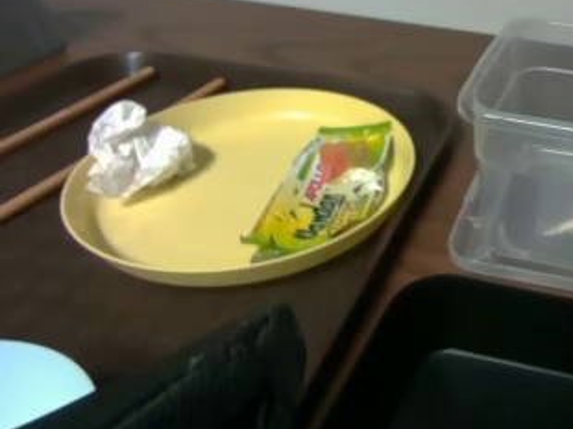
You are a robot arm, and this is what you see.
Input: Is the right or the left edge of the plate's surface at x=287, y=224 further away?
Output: Left.
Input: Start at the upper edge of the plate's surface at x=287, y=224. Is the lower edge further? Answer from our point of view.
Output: Nope.
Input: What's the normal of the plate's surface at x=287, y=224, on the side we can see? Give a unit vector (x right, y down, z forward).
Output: x=-0.23, y=-0.77, z=-0.59
